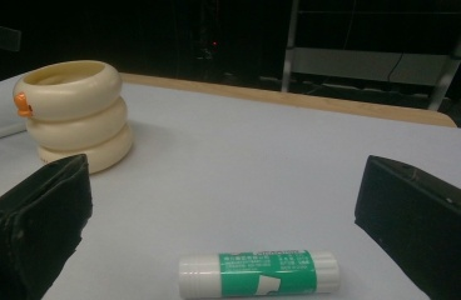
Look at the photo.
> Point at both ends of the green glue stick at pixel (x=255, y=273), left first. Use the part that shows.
(x=179, y=274) and (x=339, y=272)
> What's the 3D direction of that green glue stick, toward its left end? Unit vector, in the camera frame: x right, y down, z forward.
x=-1.00, y=0.03, z=-0.08
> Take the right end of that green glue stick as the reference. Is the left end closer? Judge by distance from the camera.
Yes.
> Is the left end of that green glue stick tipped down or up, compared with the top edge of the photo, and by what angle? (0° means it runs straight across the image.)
1° down.
